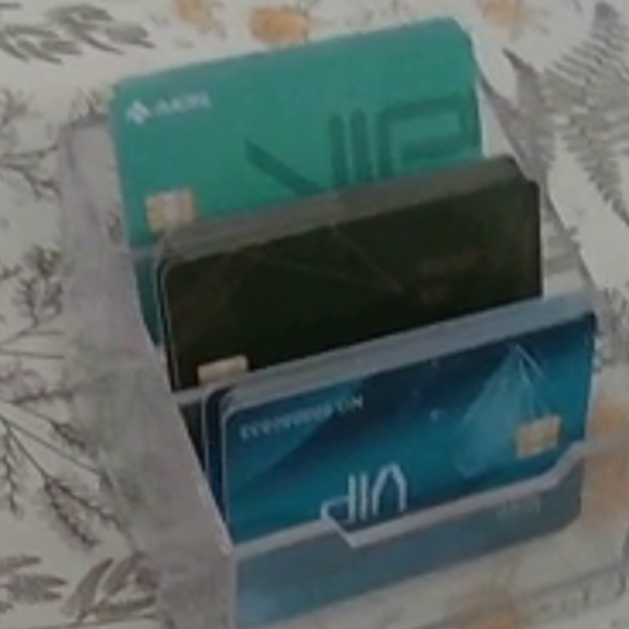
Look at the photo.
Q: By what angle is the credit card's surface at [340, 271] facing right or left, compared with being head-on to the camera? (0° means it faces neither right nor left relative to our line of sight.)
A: Right by 30 deg
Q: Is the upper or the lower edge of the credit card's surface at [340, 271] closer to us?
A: Upper
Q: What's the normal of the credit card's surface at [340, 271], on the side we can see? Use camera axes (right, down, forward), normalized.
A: (0.47, 0.17, -0.86)
